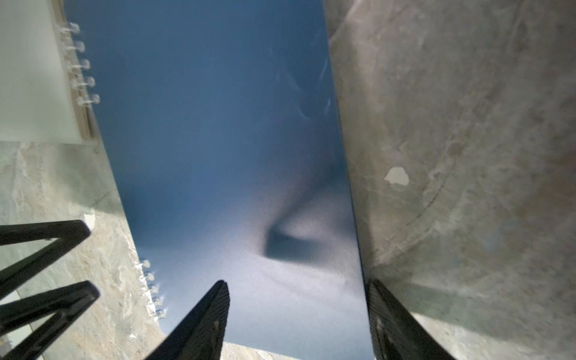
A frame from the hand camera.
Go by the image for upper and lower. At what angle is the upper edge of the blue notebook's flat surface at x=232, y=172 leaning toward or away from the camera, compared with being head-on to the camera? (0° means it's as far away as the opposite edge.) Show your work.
Normal (right, down, forward): x=-0.34, y=0.28, z=-0.90
Result: 18° toward
